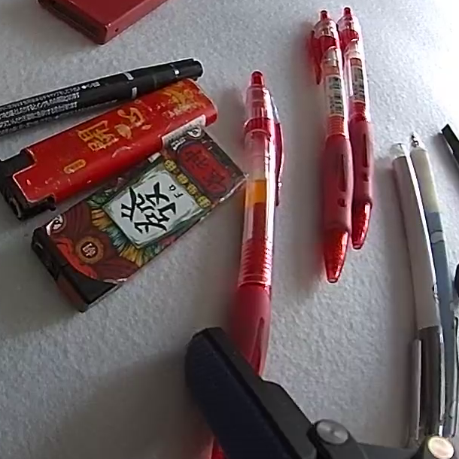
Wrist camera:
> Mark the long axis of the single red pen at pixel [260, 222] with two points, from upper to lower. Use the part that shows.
[260, 71] and [241, 373]
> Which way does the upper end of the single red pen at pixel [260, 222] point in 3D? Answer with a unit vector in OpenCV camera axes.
x=0.09, y=-0.93, z=0.36
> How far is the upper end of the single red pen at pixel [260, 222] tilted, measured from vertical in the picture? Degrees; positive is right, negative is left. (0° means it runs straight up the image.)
4
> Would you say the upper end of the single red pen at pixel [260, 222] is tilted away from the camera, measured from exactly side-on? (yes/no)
yes
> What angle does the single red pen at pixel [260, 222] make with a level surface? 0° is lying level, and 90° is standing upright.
0 degrees
